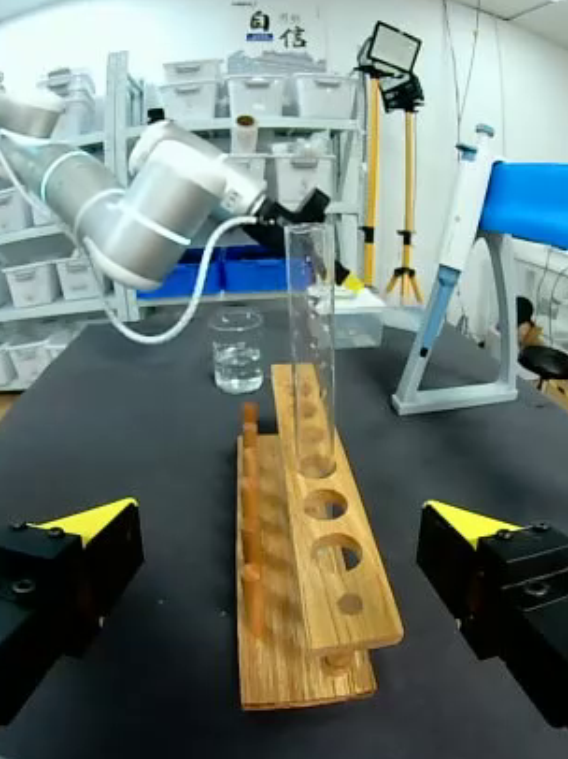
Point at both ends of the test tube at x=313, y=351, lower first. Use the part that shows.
x=314, y=477 and x=310, y=224

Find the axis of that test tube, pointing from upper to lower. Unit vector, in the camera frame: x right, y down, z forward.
x=0.04, y=0.92, z=0.39

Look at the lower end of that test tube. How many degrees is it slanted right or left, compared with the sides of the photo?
1° right

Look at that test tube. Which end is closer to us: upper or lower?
Upper

